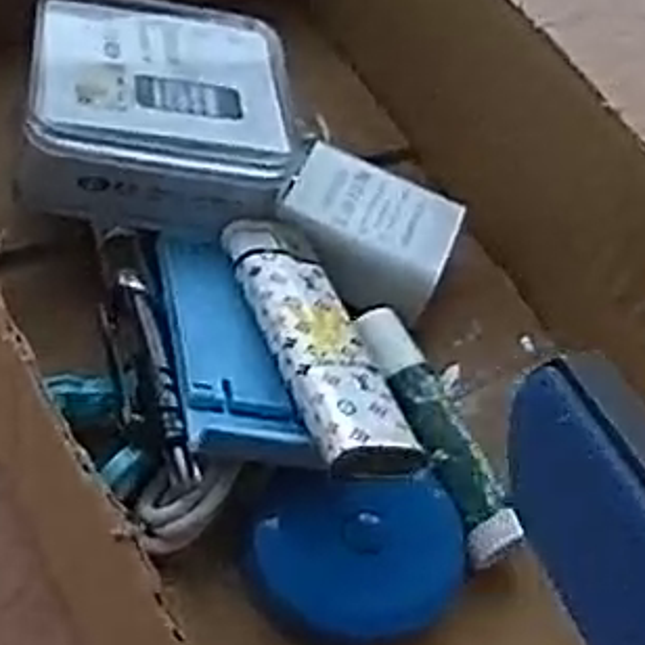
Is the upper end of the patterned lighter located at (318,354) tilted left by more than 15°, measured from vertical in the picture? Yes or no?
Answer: yes
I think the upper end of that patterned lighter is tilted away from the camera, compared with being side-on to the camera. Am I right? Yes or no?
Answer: yes
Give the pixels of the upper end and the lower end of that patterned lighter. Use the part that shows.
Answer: (244,223) and (391,484)
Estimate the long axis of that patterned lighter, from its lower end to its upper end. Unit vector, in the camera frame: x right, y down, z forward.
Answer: x=-0.38, y=-0.64, z=0.67
